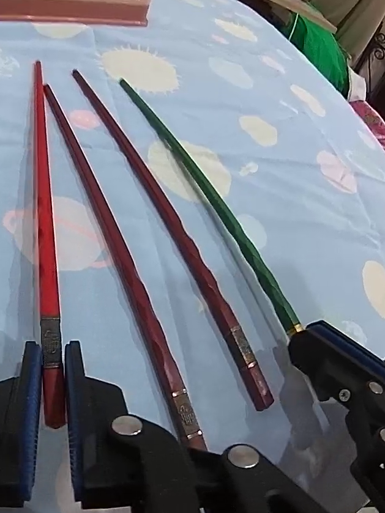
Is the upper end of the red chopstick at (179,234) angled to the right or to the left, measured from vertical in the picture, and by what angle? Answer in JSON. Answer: {"direction": "left", "degrees": 30}
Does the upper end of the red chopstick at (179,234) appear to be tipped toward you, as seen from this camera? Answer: no
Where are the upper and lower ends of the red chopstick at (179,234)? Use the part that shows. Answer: (72,70) and (266,408)
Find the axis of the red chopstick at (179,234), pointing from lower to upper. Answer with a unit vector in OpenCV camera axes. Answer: x=-0.47, y=-0.83, z=0.31
